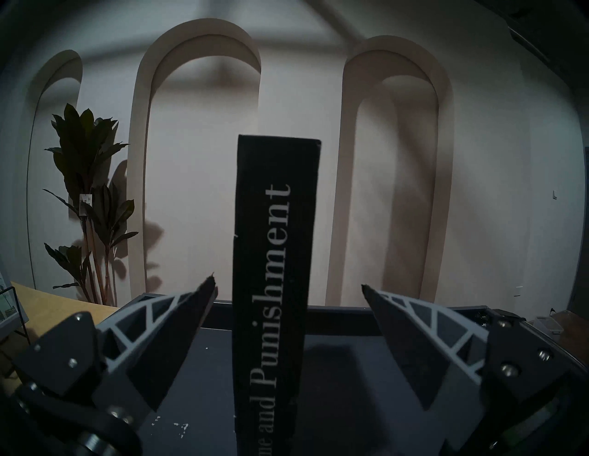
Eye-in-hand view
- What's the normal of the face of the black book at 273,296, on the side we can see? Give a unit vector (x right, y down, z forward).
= (0.01, 0.15, -0.99)
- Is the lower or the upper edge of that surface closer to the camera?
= Upper
